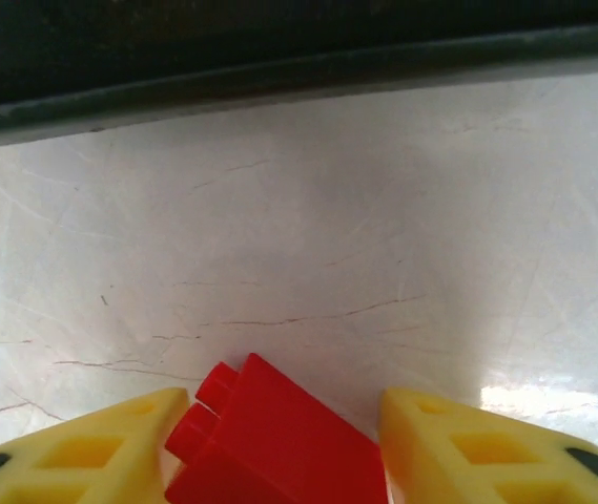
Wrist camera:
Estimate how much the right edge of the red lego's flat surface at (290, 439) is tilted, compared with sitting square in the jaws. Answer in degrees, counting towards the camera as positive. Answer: -35
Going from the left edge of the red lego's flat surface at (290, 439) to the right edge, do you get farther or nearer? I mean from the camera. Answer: farther
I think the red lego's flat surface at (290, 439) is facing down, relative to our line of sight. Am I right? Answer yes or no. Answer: no
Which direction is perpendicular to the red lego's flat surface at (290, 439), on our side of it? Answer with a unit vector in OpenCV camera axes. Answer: (0.58, -0.77, -0.26)
